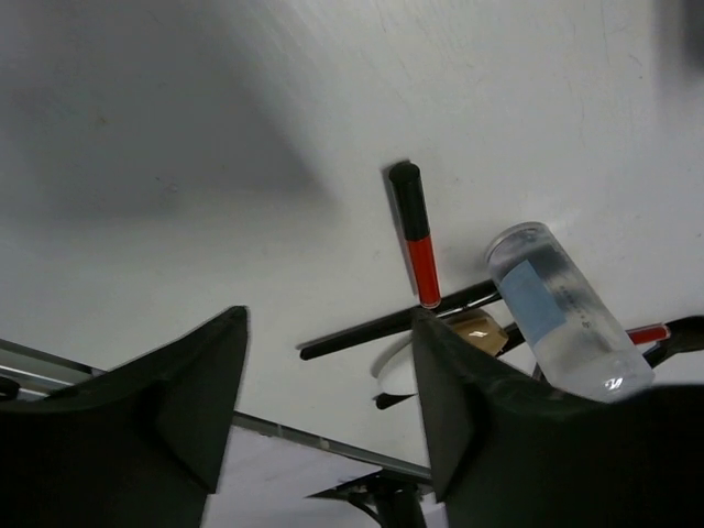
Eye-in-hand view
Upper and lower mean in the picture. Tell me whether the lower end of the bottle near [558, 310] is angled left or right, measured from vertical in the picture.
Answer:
Right.
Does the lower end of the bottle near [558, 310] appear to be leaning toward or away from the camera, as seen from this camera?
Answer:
Toward.
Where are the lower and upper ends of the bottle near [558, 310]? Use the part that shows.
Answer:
[615, 402] and [508, 229]
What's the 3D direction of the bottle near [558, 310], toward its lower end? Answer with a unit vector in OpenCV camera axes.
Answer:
x=0.20, y=0.74, z=-0.64
